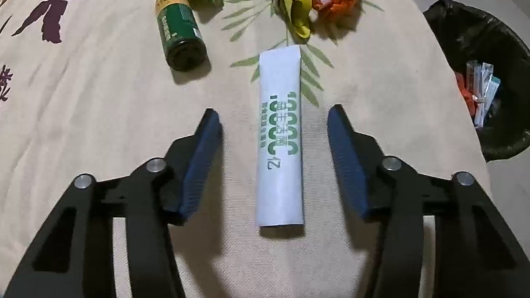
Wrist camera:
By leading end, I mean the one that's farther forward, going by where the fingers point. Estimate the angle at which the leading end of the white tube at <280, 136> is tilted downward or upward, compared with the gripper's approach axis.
32° upward
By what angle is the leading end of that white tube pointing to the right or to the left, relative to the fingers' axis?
1° to the right
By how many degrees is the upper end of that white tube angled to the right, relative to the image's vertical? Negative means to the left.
0
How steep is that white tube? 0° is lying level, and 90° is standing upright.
4°
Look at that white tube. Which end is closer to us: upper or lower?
The lower end
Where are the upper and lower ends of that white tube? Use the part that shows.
<280, 45> and <279, 226>
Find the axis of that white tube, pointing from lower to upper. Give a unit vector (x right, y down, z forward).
(0.03, -0.93, 0.36)
